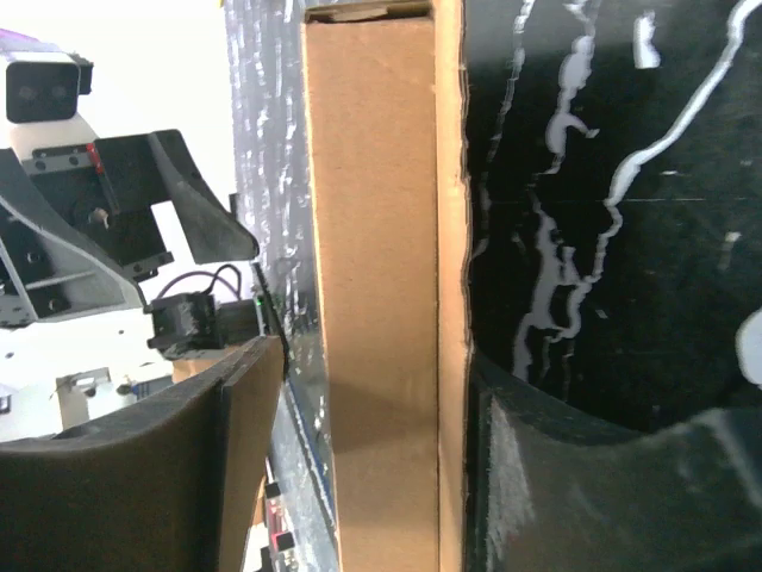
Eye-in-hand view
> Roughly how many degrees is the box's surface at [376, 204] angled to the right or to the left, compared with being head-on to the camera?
1 deg left
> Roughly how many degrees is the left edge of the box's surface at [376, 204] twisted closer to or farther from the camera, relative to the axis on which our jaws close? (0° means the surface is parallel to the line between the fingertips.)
2 deg farther
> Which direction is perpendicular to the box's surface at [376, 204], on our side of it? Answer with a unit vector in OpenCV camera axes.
[-0.01, 0.27, -0.96]
